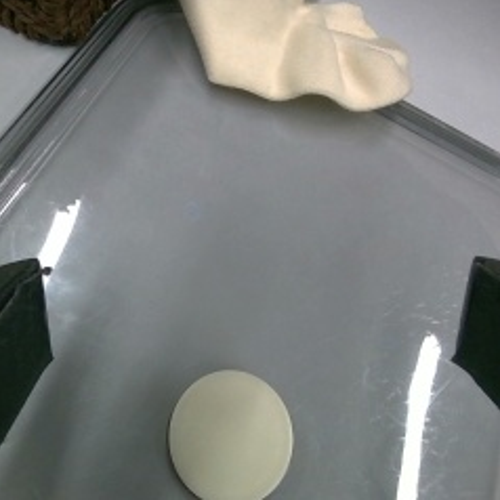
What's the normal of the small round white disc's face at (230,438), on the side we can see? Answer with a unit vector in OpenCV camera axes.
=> x=0.33, y=-0.37, z=-0.87
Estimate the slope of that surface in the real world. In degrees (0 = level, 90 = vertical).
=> 1°
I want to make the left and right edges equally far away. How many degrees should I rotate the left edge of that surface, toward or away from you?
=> turn it away from me by 17°
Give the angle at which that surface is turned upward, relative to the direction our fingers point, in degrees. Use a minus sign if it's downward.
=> 40
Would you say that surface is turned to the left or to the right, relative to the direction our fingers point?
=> right
